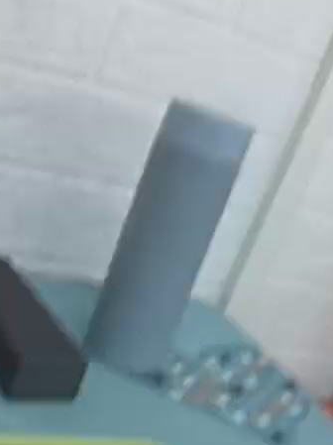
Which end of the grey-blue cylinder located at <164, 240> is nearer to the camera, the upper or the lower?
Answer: Upper
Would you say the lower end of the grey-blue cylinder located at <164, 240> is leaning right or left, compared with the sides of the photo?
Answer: Left
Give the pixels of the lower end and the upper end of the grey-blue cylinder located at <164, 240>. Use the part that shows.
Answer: <117, 369> and <213, 112>
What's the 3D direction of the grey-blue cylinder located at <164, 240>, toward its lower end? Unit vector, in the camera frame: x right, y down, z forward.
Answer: [-0.33, 0.91, 0.23]
